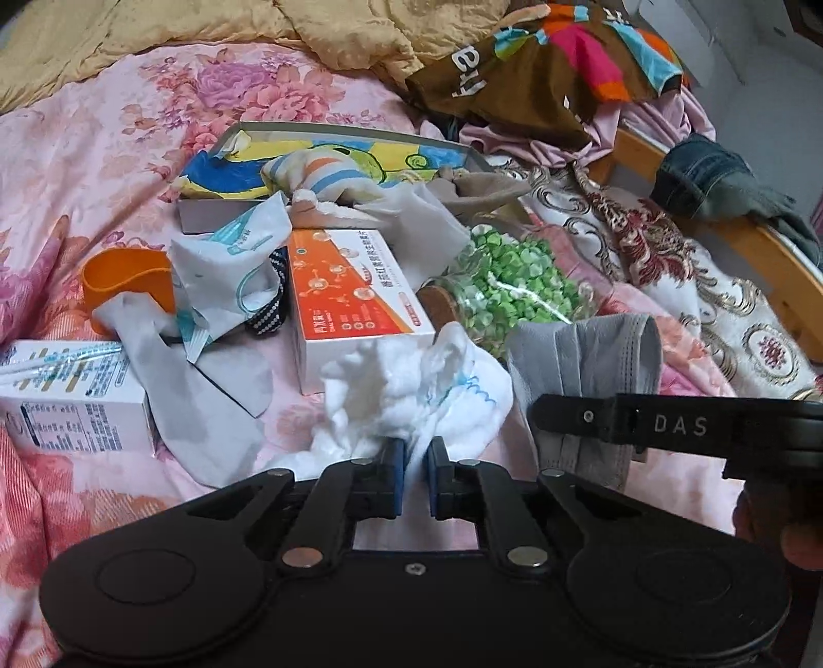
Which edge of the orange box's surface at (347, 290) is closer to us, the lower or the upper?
the lower edge

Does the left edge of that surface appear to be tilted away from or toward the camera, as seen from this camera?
toward the camera

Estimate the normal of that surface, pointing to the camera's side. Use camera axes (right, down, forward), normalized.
(0.24, -0.73, -0.64)

